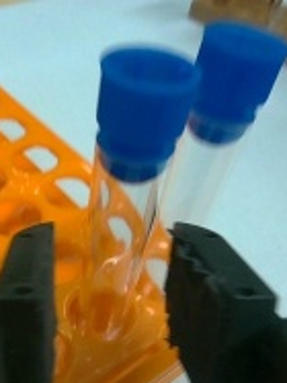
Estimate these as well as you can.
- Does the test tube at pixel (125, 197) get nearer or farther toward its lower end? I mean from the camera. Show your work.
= Ends: lower (99, 335); upper (153, 48)
Axis, upper to lower (right, down, forward): [-0.15, 0.70, 0.69]
Result: farther
